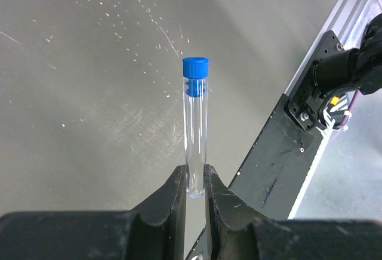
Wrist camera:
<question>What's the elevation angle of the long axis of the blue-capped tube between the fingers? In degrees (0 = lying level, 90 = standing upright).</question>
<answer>24°</answer>
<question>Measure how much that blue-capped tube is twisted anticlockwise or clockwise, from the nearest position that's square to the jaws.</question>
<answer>clockwise by 1°</answer>
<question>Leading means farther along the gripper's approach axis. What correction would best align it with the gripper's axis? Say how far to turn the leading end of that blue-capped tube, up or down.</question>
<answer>turn it down by 65°</answer>
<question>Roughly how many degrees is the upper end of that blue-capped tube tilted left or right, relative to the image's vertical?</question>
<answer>0°</answer>
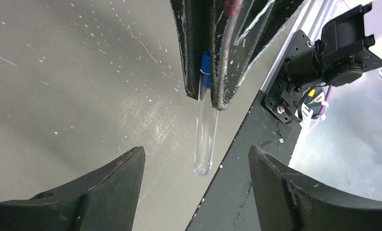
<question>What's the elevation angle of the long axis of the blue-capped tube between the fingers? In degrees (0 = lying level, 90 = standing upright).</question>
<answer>33°</answer>
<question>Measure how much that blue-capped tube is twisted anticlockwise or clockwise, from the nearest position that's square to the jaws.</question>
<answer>anticlockwise by 1°</answer>
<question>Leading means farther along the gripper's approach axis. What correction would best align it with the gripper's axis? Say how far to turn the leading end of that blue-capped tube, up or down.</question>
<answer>turn it down by 71°</answer>
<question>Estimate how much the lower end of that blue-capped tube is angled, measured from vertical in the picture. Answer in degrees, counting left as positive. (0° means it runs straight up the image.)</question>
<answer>-1</answer>
